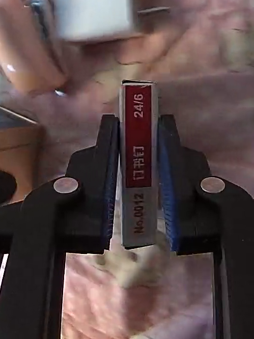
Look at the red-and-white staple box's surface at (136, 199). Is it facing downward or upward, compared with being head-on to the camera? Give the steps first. Normal (right, down, forward): [0.17, 0.30, -0.94]
Result: Down.
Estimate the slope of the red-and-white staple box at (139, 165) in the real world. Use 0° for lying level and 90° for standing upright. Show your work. Ends: lower (140, 249); upper (137, 80)
Axis, upper to lower (right, down, forward): [0.02, 0.97, 0.26]
Up: [-0.39, 0.26, -0.88]
Result: 1 degree.
